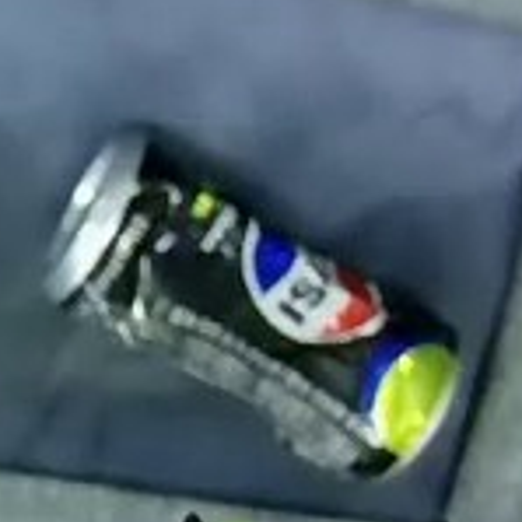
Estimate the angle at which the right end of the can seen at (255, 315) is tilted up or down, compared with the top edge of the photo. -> down by 32°
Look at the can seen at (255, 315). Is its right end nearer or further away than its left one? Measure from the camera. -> further away
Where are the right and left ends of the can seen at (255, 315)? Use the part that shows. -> (439, 432) and (68, 202)
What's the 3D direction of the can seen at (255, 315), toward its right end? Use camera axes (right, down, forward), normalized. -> (0.81, 0.50, 0.30)
